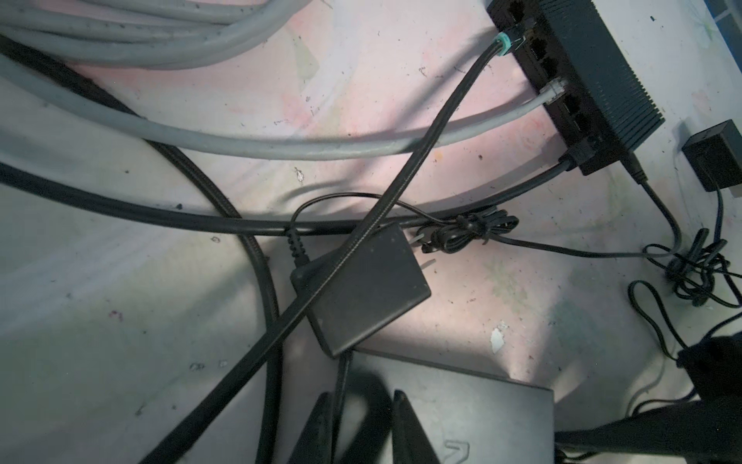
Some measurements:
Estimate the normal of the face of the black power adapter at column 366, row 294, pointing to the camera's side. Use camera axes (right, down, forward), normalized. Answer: [0.32, -0.28, -0.91]
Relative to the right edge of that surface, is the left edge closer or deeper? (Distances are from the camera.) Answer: Closer.
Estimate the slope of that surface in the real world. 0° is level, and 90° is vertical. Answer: 3°.
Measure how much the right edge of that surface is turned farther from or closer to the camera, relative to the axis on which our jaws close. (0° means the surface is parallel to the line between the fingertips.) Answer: Farther by 16°.
